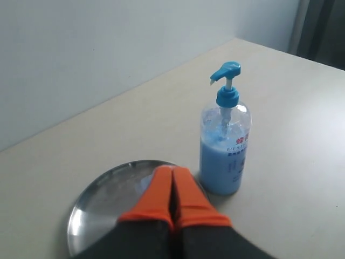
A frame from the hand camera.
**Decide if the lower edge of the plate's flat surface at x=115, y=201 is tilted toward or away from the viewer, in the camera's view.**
toward

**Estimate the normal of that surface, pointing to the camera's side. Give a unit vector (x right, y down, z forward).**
(-0.03, -0.74, -0.67)

